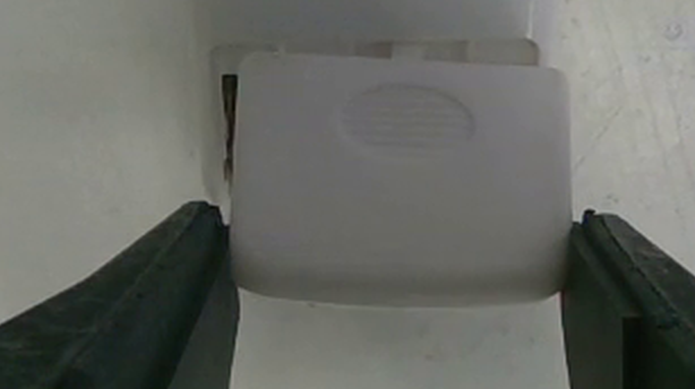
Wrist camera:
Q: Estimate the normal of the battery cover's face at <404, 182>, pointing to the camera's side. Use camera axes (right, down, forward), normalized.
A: x=0.01, y=-0.13, z=-0.99
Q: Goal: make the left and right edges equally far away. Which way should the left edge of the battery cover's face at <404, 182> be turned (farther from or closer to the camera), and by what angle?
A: turn it farther from the camera by 4 deg
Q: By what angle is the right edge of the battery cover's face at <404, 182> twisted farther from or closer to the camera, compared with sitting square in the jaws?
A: farther from the camera by 4 deg
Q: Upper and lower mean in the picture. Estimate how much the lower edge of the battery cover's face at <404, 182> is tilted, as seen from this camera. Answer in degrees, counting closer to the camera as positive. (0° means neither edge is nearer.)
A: 8
